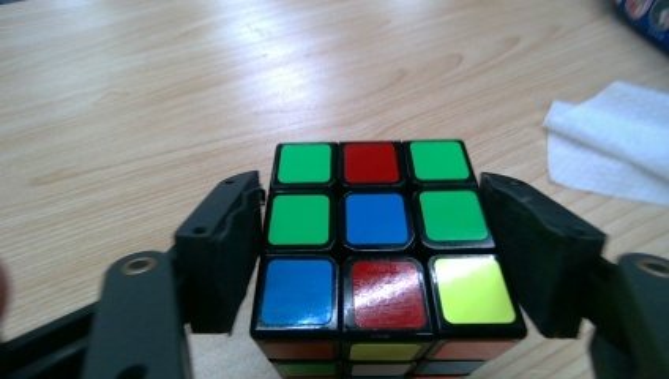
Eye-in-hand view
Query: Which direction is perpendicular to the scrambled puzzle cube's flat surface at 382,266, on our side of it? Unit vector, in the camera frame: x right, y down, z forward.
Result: [0.04, -0.62, -0.79]
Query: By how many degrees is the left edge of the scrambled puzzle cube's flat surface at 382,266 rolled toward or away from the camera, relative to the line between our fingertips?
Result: toward by 2°
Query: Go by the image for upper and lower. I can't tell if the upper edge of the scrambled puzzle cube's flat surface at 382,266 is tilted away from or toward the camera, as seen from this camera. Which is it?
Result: away
